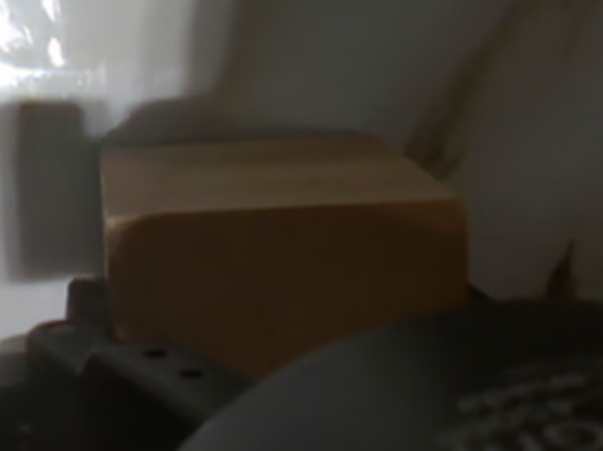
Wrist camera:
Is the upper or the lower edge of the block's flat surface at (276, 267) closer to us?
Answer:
The upper edge.
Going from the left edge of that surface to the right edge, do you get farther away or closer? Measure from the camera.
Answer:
Farther away.
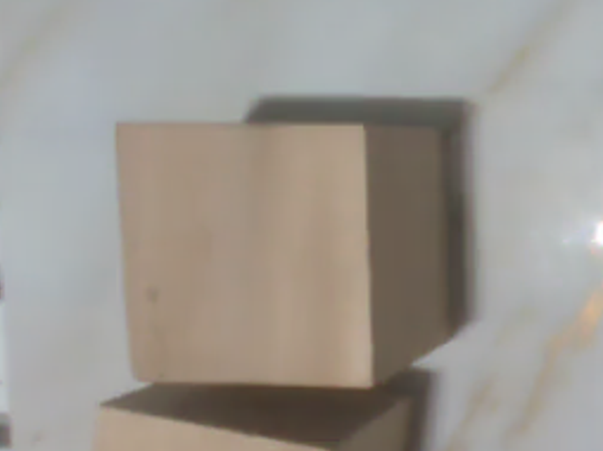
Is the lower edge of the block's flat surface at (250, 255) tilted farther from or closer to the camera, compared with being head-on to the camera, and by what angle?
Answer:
9° farther from the camera.
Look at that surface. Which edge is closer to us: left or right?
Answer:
The right edge.
